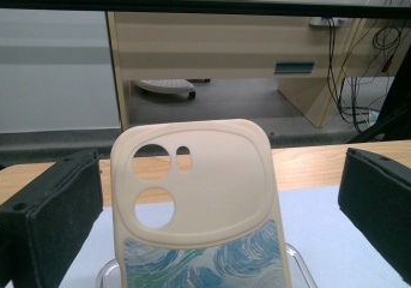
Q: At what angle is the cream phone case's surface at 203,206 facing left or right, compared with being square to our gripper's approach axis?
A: Right by 8°
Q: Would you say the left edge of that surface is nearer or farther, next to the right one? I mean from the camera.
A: Nearer
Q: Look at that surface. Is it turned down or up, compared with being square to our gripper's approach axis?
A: Up
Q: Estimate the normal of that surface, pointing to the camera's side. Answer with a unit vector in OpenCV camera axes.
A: x=0.17, y=-0.22, z=-0.96
